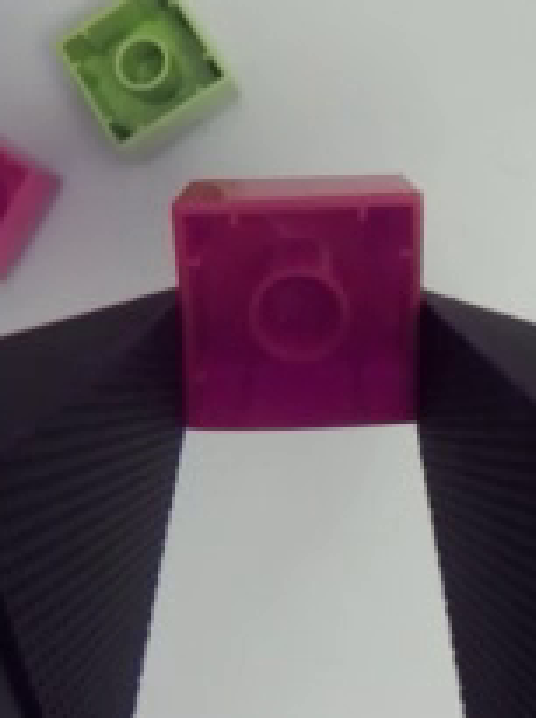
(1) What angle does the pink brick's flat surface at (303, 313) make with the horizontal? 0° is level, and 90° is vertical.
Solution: 15 deg.
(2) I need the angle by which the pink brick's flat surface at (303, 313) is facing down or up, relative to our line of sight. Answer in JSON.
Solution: {"direction": "down", "degrees": 18}
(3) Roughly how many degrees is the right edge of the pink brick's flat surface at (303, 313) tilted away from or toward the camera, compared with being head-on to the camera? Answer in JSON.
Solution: {"direction": "none", "degrees": 0}
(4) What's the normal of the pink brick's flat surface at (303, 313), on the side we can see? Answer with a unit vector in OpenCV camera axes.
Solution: [-0.04, 0.37, -0.93]
